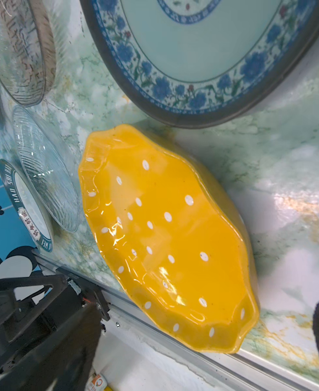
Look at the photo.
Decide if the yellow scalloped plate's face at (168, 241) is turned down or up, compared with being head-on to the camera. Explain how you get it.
Normal (right, down, forward): (-0.70, 0.41, -0.58)
Result: down

